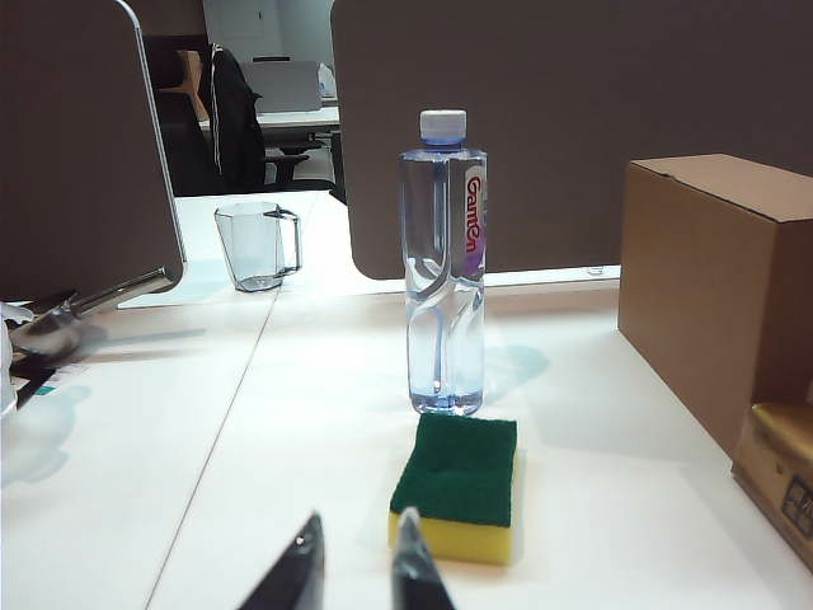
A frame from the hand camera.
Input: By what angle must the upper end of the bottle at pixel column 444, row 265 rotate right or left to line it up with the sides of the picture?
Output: Turn it 2 degrees right
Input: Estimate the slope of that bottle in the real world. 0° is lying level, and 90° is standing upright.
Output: 89 degrees
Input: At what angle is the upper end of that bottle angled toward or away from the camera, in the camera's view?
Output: 20 degrees toward the camera
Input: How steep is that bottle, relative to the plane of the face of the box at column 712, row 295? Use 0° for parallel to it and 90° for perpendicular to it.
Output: 1 degree
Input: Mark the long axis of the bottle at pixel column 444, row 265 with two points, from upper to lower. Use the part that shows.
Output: column 438, row 110 and column 449, row 414
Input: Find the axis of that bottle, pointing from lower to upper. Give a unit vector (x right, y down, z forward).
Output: x=-0.06, y=-0.92, z=-0.39
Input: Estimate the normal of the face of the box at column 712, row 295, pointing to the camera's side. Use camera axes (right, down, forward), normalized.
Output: x=-1.00, y=0.08, z=0.02
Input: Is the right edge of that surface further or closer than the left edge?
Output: Closer
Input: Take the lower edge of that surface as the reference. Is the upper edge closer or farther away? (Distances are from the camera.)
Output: Closer
